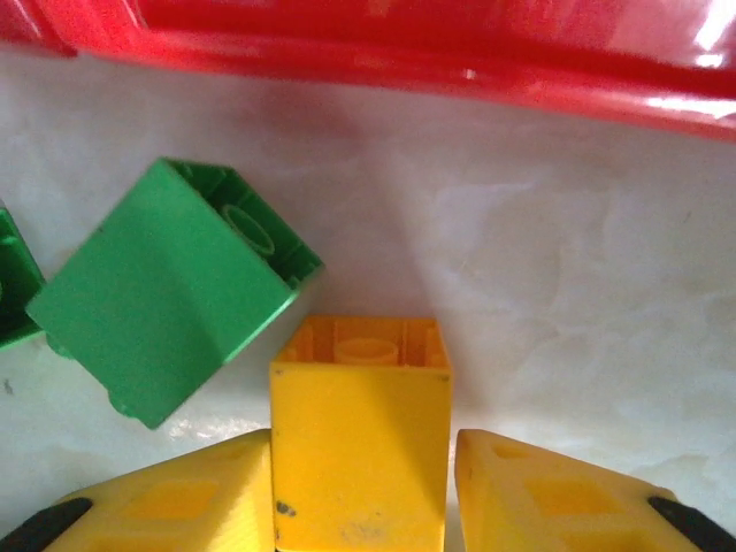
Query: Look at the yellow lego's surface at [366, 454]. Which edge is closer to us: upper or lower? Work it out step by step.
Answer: Normal (right, down, forward): x=-0.06, y=0.12, z=-0.99
Result: upper
